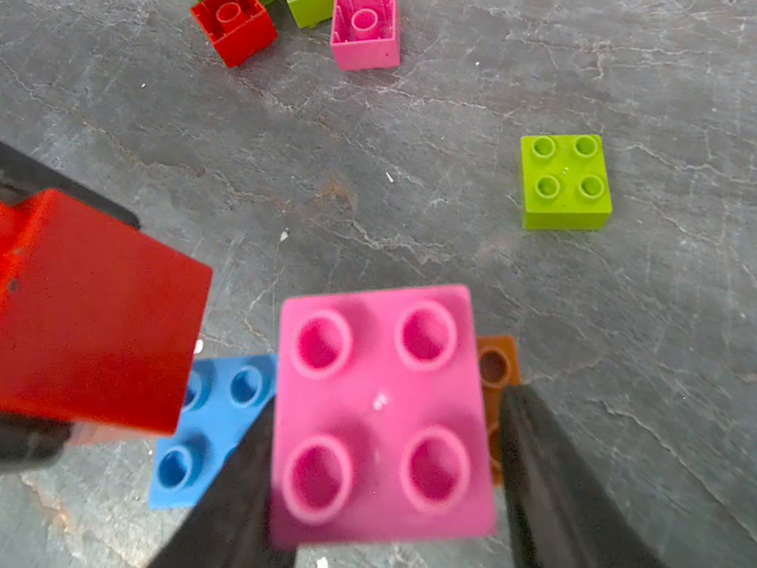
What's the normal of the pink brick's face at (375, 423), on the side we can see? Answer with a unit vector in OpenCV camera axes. [-0.15, -0.25, -0.96]
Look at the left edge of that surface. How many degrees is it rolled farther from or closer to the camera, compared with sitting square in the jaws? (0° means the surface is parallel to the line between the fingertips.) 6 degrees farther from the camera
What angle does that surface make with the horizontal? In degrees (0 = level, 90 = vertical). 1 degree
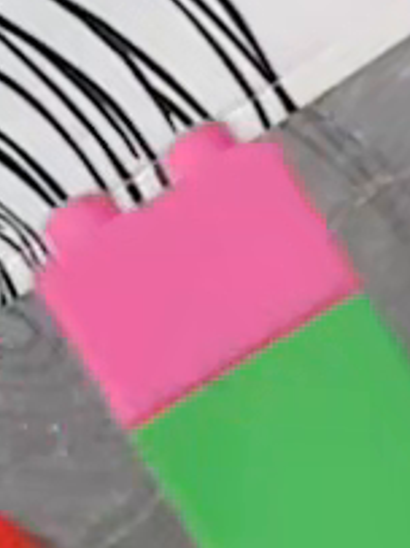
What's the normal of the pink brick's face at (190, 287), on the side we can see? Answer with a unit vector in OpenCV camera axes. [-0.23, -0.24, -0.94]
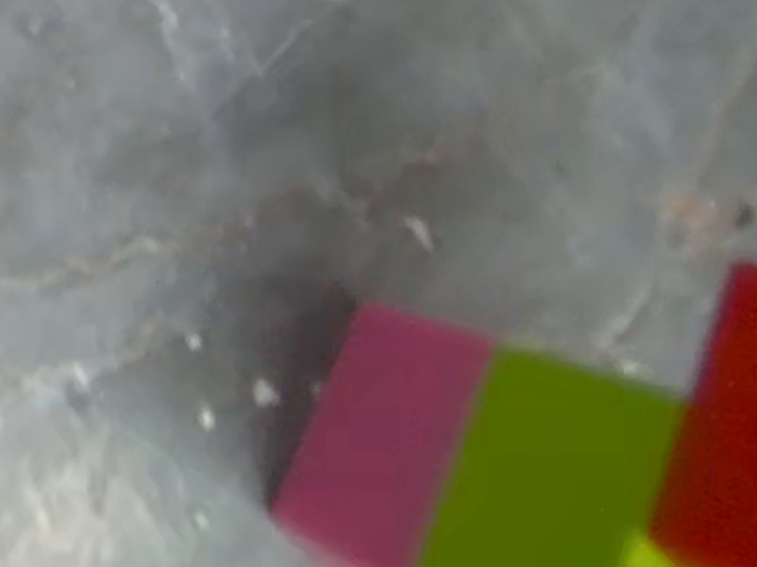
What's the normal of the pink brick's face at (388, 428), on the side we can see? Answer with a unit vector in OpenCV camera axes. [-0.57, -0.52, -0.64]
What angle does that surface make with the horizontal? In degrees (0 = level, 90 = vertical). 90 degrees
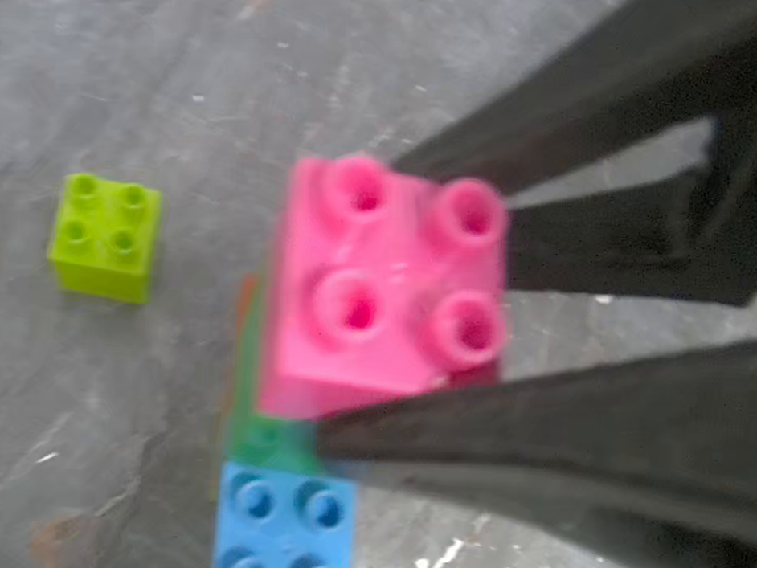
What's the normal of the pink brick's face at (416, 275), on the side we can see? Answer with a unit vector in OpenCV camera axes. [0.37, -0.41, -0.83]
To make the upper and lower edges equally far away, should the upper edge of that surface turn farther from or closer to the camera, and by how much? Turn it 27 degrees closer to the camera
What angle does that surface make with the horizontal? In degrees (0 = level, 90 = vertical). 6 degrees
